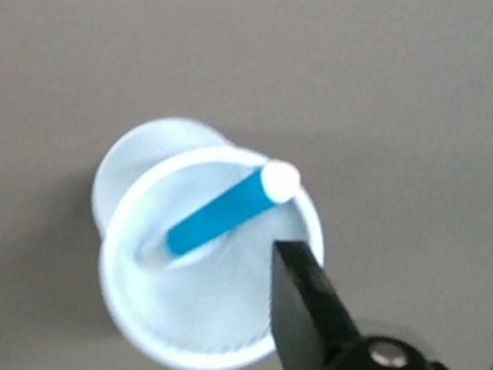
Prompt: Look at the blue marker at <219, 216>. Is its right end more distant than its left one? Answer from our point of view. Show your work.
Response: Ends: right <273, 184>; left <165, 248>
Axis, left to right (right, down, forward): (0.49, -0.31, -0.81)
Result: No.

